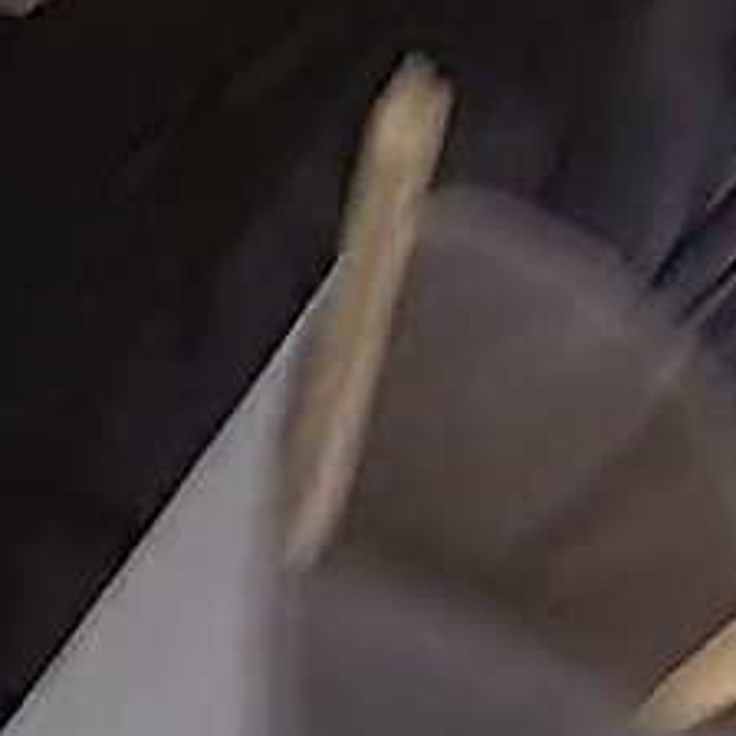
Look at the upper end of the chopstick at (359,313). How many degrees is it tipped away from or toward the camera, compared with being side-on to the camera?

Toward by 26 degrees

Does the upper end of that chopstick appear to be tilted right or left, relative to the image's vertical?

Right

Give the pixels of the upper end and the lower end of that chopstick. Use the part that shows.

(417,59) and (292,567)

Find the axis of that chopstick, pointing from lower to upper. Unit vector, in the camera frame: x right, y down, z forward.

[0.25, -0.85, -0.46]

